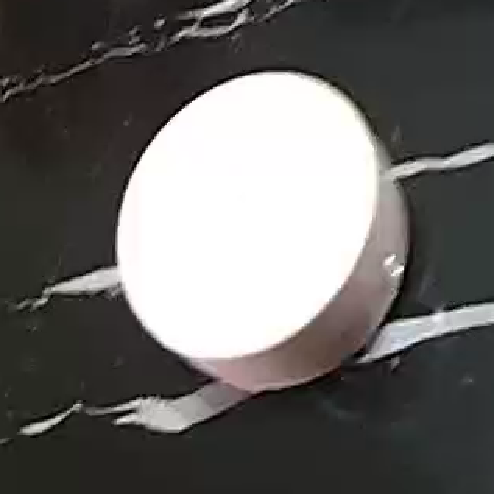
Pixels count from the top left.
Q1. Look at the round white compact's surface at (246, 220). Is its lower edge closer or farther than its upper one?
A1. Closer.

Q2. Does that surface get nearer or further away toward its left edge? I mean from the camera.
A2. Further away.

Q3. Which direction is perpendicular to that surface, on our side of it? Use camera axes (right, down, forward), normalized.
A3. x=-0.45, y=-0.40, z=-0.80

